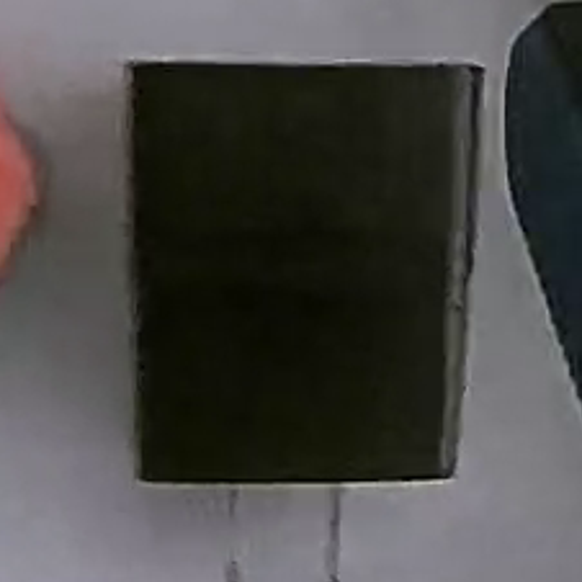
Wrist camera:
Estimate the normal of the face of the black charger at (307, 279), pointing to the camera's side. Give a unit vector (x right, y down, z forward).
x=0.05, y=0.13, z=-0.99

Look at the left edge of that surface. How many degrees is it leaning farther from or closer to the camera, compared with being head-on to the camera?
4° closer

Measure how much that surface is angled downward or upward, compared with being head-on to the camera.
7° down

